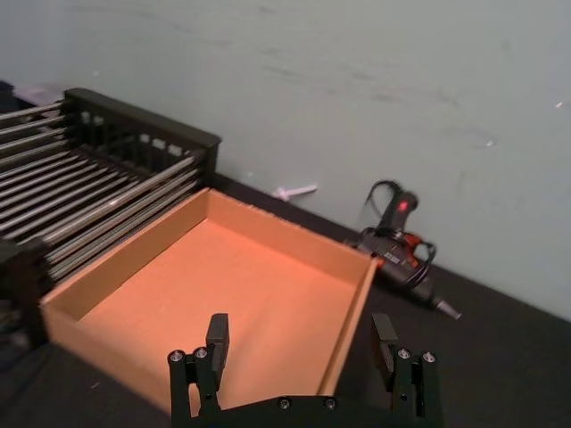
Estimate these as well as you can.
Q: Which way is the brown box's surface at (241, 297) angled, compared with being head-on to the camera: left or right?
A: Right
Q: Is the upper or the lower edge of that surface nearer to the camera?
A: Lower
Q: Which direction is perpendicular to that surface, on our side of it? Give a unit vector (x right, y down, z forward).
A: (0.20, -0.82, -0.54)
